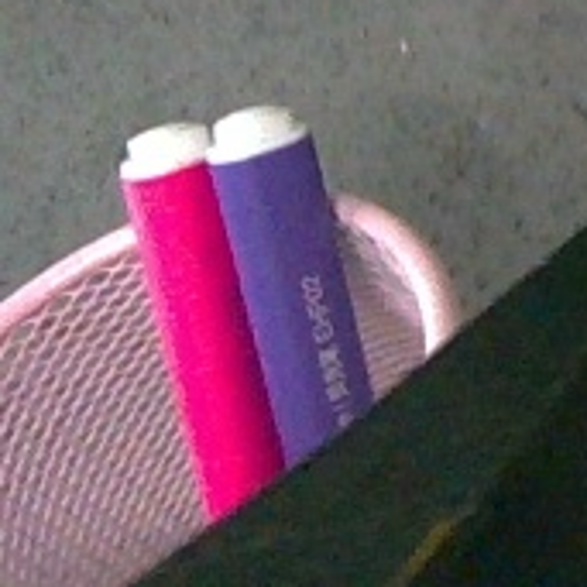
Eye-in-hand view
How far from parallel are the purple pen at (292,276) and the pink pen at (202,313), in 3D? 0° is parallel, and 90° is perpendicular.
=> 2 degrees.
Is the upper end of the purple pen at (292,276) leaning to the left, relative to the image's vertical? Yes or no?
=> Yes.
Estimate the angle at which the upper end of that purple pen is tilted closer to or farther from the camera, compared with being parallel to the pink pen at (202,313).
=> Farther from the camera by 2 degrees.
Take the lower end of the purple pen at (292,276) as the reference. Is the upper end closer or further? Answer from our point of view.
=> Closer.
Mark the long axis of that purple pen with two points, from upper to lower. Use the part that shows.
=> (252,108) and (333,450)
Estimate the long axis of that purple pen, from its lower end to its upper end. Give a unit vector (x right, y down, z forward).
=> [-0.27, -0.93, -0.24]
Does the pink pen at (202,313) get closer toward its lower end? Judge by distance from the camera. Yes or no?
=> No.
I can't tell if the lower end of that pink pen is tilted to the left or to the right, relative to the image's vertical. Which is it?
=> To the right.
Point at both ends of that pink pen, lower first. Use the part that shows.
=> (250,504) and (154,128)
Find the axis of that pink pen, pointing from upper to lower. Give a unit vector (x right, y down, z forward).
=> [0.27, 0.92, 0.27]
